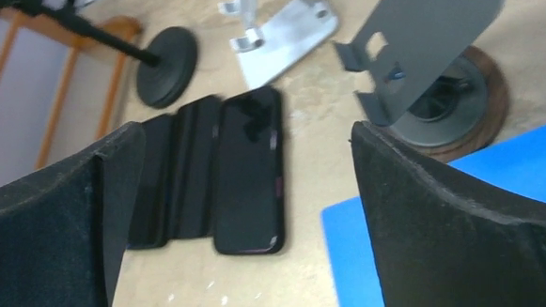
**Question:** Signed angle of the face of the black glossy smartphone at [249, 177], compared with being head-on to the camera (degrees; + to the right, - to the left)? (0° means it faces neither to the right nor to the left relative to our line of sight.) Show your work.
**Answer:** Normal (right, down, forward): (-0.61, -0.22, -0.76)
Result: -41

